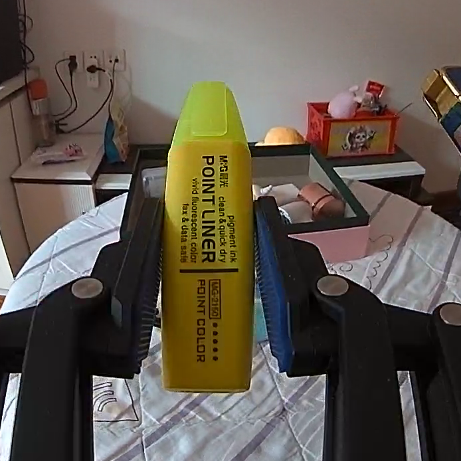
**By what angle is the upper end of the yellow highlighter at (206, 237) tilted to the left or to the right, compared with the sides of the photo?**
right by 1 degree

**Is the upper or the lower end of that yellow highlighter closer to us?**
lower

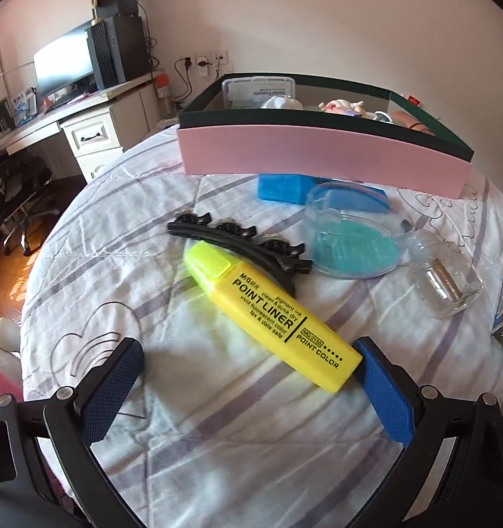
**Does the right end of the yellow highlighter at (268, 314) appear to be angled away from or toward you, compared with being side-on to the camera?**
toward

